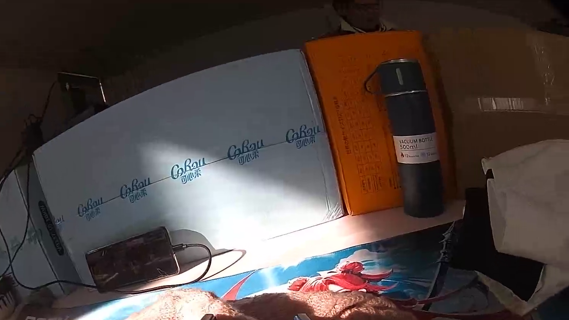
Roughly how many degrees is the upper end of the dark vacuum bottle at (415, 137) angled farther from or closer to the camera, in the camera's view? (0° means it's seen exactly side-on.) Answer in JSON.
{"direction": "closer", "degrees": 7}
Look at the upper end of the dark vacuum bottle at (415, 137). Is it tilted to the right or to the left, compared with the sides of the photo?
Left.
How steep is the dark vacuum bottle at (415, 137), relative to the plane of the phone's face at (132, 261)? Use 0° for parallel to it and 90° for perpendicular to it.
12 deg.
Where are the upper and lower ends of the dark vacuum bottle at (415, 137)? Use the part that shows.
(395, 59) and (426, 217)
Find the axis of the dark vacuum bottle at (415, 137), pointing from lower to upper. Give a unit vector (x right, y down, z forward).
[-0.27, -0.96, -0.10]
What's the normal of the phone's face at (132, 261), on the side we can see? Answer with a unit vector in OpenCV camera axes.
[0.04, -0.12, -0.99]
